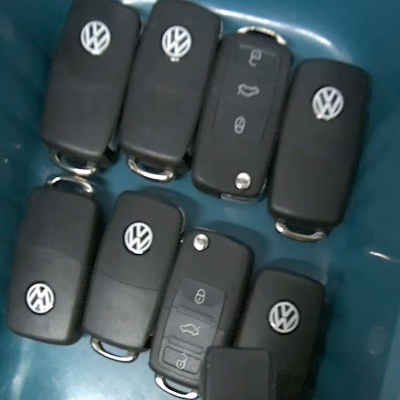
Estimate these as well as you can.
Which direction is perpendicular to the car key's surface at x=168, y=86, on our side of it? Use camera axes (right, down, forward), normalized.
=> x=-0.16, y=-0.22, z=-0.96
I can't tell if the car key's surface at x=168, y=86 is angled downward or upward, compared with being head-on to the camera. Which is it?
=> Up.
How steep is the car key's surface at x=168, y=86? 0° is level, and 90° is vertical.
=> 2 degrees.
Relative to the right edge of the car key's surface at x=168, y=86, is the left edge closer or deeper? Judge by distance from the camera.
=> Deeper.
